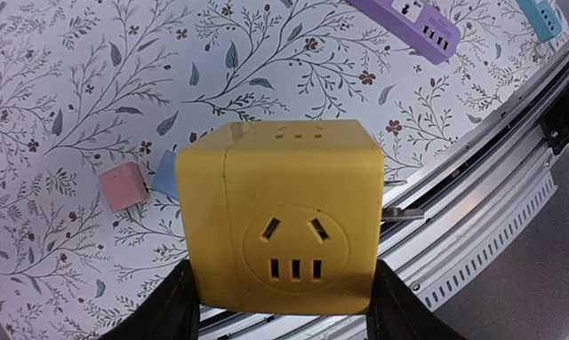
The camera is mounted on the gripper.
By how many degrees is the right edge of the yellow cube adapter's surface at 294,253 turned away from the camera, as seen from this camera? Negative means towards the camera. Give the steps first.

Normal (right, down, forward): (-0.09, 0.29, -0.95)
Result: -4

